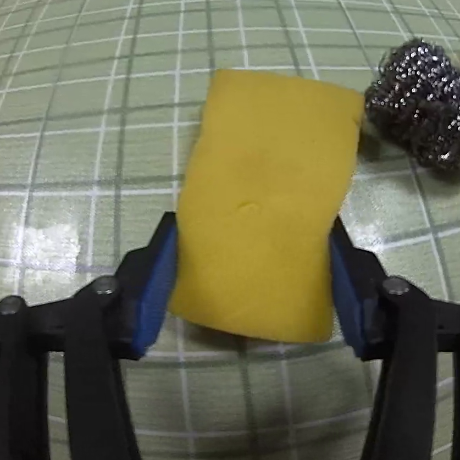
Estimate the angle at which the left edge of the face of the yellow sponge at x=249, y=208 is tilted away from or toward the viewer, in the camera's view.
1 degree away from the viewer
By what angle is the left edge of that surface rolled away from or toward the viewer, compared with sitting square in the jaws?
3 degrees away from the viewer
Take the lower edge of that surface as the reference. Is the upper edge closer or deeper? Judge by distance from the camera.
Deeper
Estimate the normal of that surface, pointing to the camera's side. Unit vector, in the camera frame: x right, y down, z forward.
(-0.08, -0.22, -0.97)
